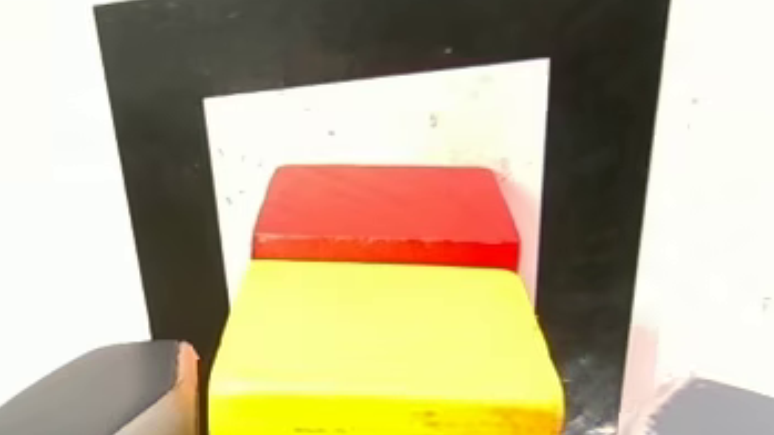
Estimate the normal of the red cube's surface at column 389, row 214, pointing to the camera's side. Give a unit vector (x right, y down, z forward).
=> [0.04, -0.95, -0.29]
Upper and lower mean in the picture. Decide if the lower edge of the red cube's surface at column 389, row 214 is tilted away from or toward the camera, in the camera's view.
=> Toward.
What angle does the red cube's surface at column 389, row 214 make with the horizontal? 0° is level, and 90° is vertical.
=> 89°.
